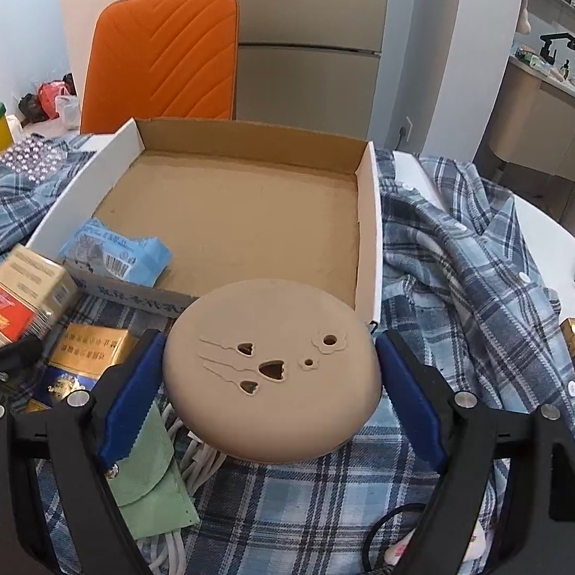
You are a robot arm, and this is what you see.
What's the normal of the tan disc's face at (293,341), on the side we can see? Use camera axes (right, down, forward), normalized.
x=0.06, y=-0.63, z=-0.77
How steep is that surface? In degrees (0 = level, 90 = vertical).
7 degrees
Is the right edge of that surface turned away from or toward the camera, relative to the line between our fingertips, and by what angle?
Away by 1 degree
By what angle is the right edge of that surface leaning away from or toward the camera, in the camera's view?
Away by 5 degrees
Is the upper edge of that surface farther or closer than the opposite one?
Farther
